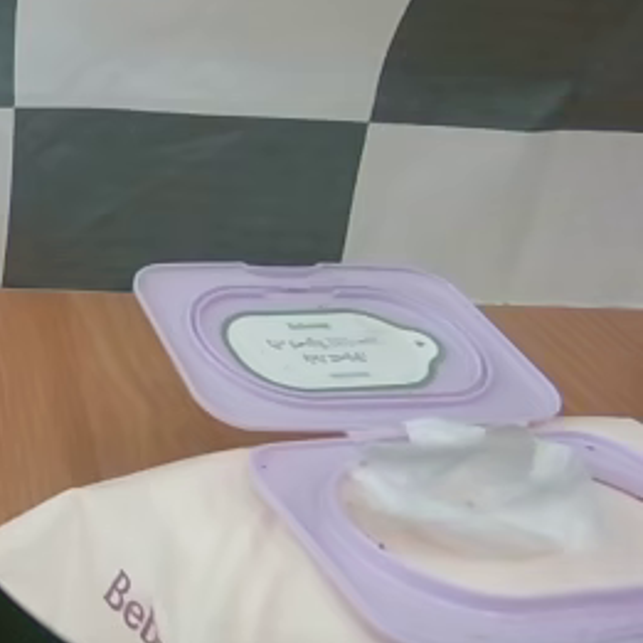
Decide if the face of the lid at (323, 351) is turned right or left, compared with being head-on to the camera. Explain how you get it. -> Normal (right, down, forward): x=0.39, y=-0.75, z=-0.54
Result: right
